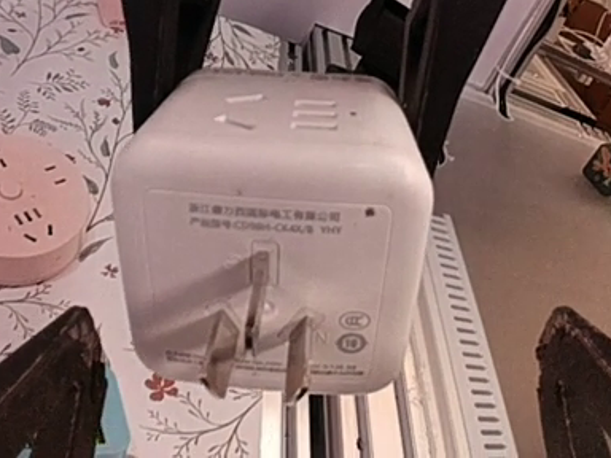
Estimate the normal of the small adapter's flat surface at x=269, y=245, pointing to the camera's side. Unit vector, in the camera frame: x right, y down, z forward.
(-0.03, 0.52, -0.86)
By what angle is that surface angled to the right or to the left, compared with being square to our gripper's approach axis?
0 deg
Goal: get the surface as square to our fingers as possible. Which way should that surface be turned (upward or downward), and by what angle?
Turn it down by 11 deg
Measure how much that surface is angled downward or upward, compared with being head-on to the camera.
Down by 33 deg
